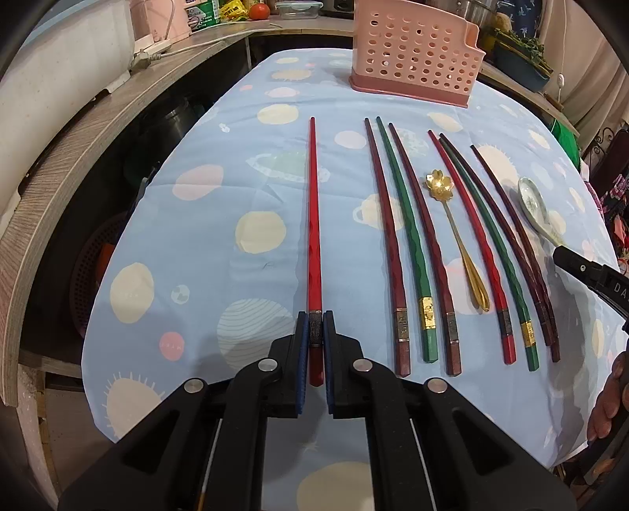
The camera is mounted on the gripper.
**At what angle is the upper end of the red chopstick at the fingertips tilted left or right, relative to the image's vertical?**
left by 1°

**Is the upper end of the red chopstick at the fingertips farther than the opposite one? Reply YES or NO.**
YES

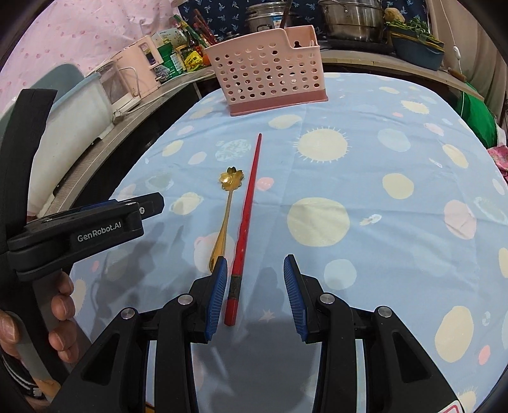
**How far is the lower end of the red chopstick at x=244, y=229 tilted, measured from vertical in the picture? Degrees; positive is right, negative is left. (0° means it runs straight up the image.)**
-9

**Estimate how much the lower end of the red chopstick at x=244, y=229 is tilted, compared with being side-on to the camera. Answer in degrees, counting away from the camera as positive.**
-41

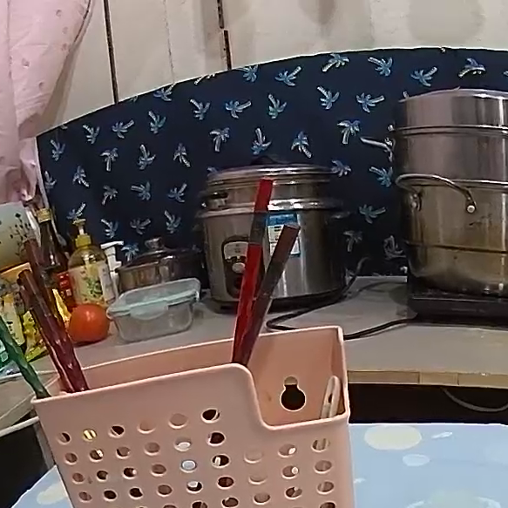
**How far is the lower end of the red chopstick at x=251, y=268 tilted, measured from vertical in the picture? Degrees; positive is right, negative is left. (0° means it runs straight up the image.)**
-10

